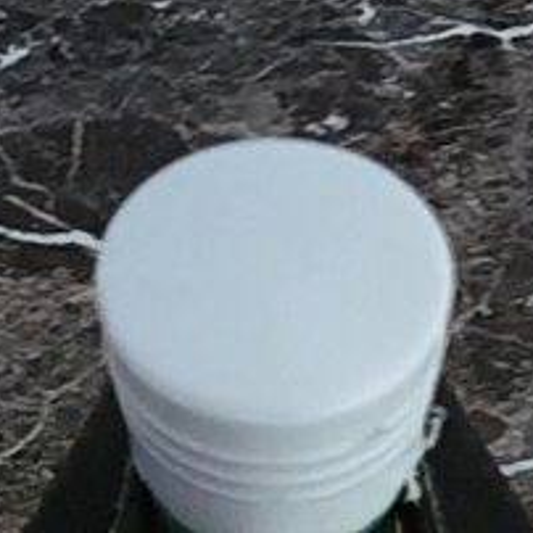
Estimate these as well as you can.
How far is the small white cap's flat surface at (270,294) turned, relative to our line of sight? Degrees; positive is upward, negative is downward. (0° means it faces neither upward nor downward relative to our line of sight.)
30

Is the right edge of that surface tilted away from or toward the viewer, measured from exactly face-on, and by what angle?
0°.

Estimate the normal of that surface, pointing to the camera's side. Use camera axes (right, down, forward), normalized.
[-0.01, -0.53, -0.85]

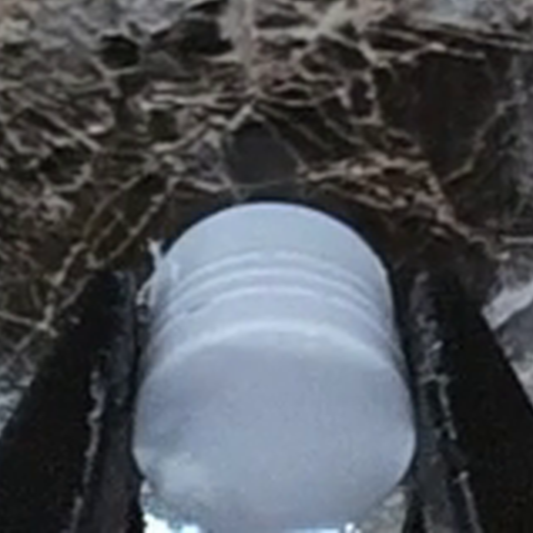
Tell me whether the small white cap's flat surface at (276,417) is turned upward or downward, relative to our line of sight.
Down.

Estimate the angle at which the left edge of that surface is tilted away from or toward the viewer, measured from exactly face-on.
2° toward.

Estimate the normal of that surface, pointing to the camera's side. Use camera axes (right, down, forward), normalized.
[0.02, 0.36, -0.93]

